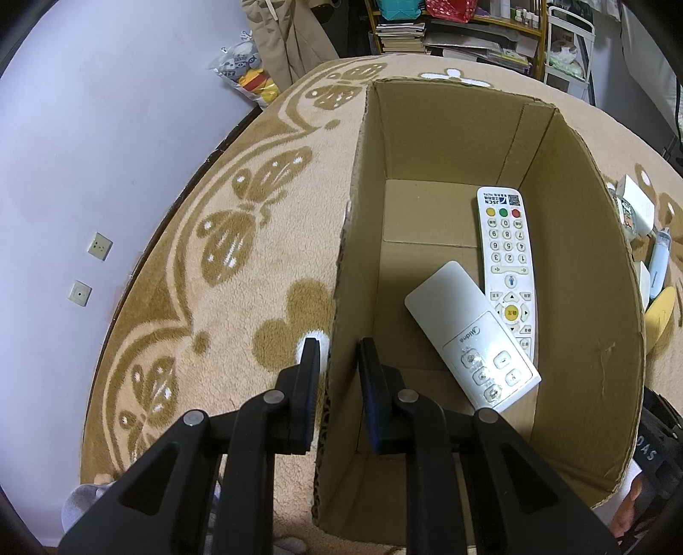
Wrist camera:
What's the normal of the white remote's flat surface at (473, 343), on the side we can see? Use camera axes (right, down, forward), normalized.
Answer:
(-0.43, -0.24, -0.87)
